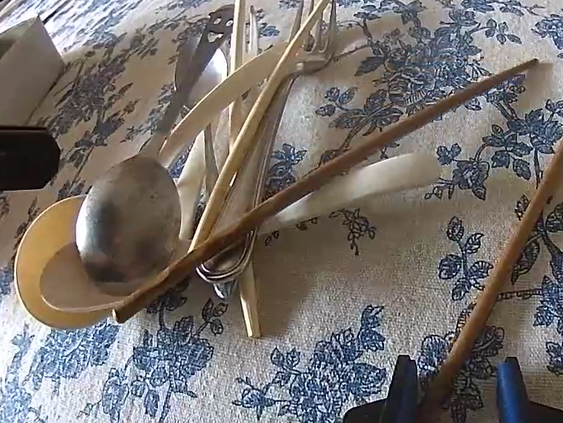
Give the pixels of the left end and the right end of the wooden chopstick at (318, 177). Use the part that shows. (115, 319) and (538, 60)
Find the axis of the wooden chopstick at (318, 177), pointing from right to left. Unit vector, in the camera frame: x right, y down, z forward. [-0.82, 0.52, -0.26]
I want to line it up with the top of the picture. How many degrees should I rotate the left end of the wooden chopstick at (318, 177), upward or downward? turn it 32 degrees up
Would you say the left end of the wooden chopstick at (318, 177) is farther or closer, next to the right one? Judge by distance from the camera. closer
